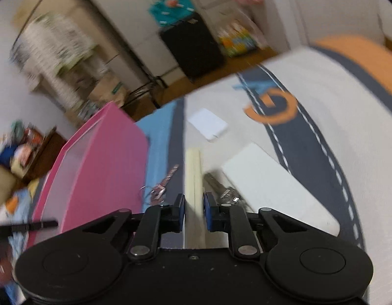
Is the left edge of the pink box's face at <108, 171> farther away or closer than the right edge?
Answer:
closer
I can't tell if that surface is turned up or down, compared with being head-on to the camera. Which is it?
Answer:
up
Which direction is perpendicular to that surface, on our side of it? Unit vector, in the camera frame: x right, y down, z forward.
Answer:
x=0.85, y=-0.39, z=-0.35
